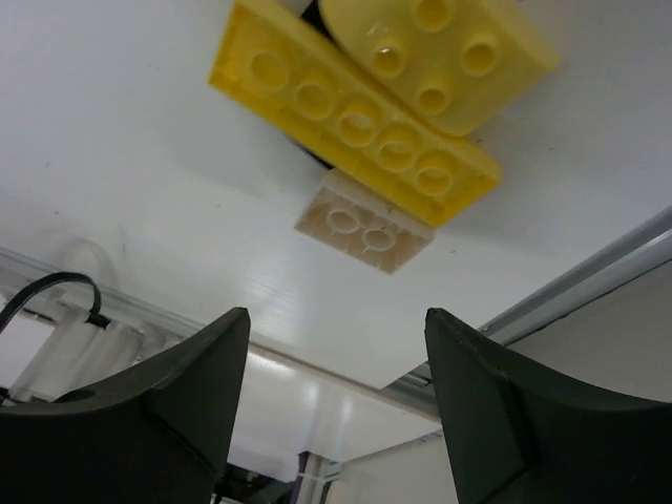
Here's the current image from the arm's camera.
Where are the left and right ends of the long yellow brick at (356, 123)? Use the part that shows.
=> (222, 25) and (475, 212)
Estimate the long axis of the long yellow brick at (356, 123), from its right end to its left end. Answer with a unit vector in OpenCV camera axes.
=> (-0.81, -0.47, -0.35)
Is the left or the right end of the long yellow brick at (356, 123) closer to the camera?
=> The left end.
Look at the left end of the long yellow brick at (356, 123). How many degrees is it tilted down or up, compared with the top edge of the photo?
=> Up by 37°.
